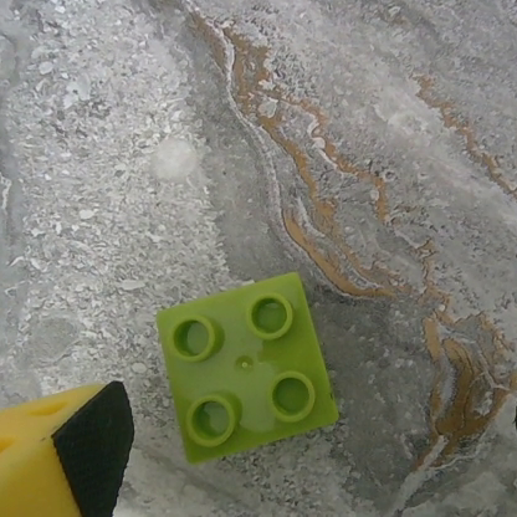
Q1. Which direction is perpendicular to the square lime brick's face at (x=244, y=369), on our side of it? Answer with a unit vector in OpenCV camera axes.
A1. x=-0.17, y=-0.17, z=-0.97

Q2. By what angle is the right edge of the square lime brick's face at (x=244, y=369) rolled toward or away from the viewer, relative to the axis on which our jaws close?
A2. toward by 2°

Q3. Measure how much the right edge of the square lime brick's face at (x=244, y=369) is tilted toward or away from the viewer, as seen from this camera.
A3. toward by 11°

